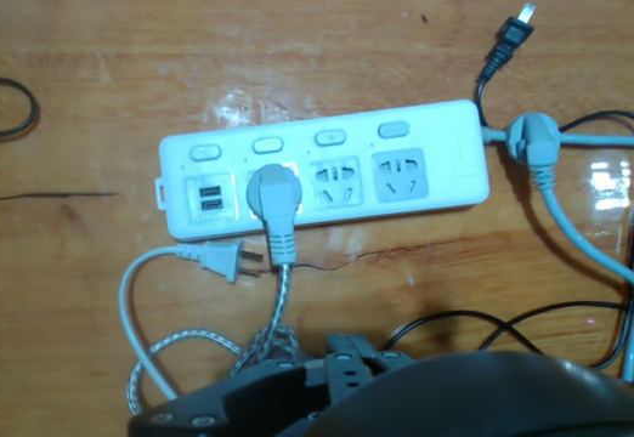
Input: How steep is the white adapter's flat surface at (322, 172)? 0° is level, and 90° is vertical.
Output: 2 degrees
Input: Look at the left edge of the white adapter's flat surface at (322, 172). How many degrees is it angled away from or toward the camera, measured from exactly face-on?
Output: 7 degrees toward
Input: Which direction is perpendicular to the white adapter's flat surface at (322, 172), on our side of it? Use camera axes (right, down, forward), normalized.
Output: [0.11, -0.03, -0.99]
